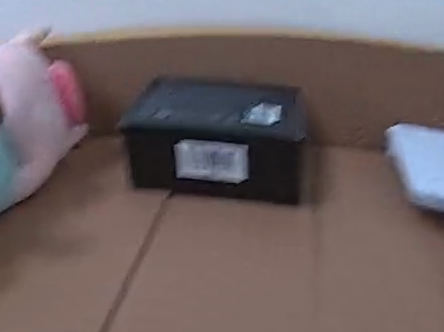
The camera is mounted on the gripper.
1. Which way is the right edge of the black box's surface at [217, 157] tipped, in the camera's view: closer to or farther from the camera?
closer
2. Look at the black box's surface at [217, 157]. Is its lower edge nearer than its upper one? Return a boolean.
false
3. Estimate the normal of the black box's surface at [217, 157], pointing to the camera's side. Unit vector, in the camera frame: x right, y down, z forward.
(-0.14, 0.36, -0.92)
